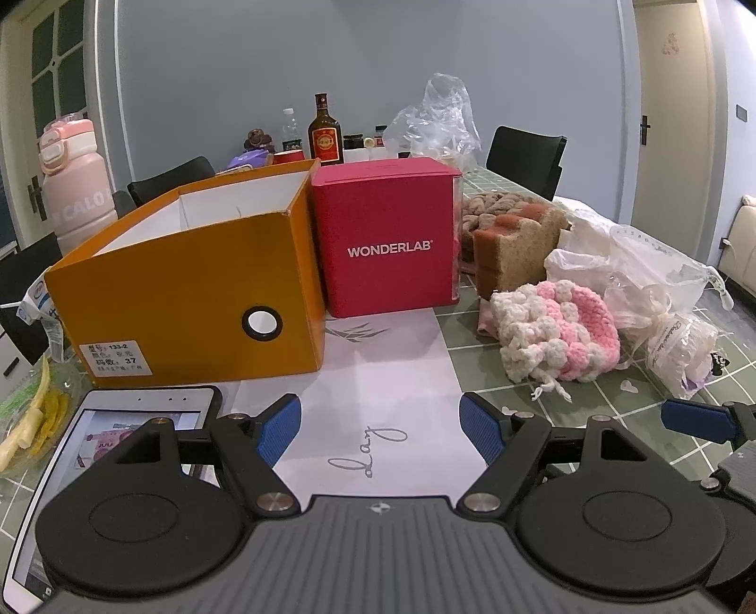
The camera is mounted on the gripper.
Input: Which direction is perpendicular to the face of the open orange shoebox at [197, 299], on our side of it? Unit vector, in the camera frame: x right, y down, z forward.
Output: [0.12, 0.50, -0.86]
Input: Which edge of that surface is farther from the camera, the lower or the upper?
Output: lower
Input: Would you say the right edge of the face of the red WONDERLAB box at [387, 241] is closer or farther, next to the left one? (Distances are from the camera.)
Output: farther
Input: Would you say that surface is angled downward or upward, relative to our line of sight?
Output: down
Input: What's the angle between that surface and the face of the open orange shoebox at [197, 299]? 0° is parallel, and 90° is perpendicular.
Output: 0°
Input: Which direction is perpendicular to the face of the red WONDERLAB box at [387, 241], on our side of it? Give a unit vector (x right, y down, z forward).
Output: [0.12, 0.51, -0.85]
